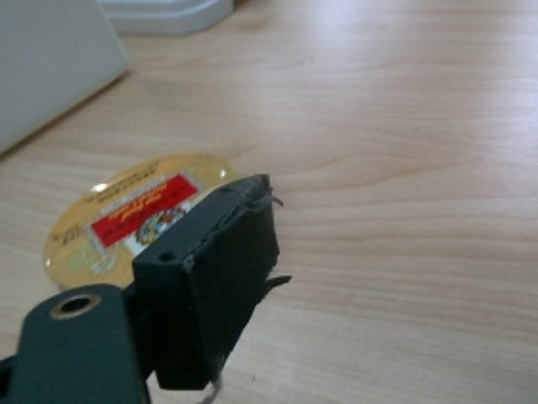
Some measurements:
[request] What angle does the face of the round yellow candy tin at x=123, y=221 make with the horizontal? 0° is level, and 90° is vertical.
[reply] 1 degree.
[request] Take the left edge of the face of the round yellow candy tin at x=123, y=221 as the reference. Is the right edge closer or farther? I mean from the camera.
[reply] Closer.
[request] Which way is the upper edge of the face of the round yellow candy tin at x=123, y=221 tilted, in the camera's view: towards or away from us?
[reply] Away.
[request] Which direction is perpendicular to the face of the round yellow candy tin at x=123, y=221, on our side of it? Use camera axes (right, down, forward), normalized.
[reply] (-0.30, -0.69, -0.65)
